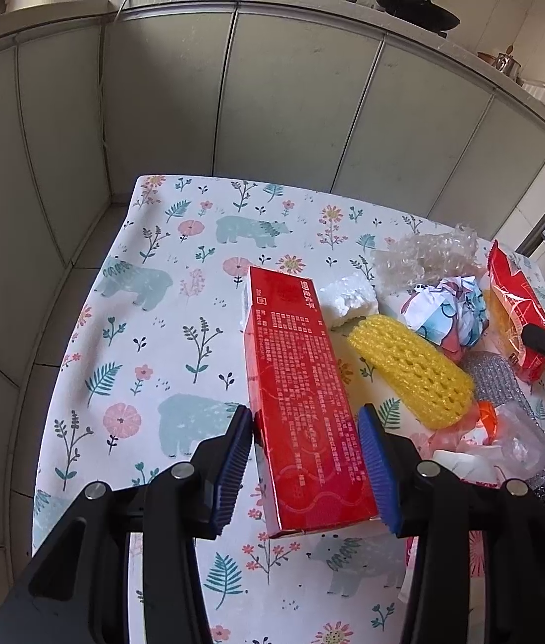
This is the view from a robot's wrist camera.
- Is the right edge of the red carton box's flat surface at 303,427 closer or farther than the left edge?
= farther
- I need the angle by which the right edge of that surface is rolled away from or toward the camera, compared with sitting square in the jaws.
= 19° away from the camera
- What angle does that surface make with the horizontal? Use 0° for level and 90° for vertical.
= 15°
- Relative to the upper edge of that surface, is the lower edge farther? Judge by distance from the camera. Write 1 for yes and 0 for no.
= 0
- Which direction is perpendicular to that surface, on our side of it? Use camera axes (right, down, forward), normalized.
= x=0.27, y=-0.72, z=-0.64
